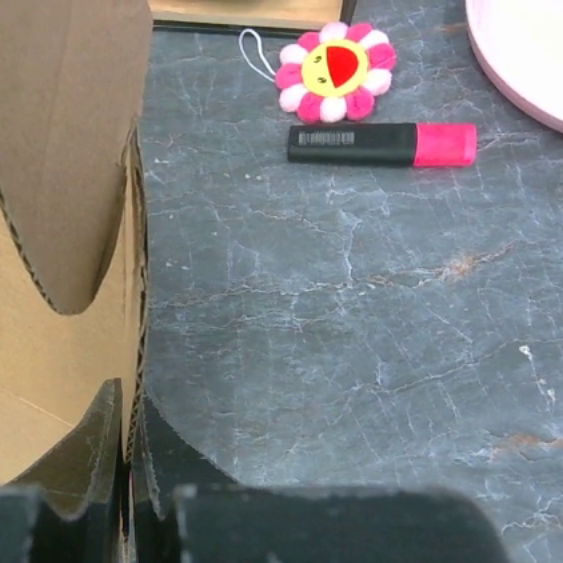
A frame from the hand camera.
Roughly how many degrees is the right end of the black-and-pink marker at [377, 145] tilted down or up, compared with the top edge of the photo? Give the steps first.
Ends: right [477, 146]; left [288, 143]
Result: 1 degree down.
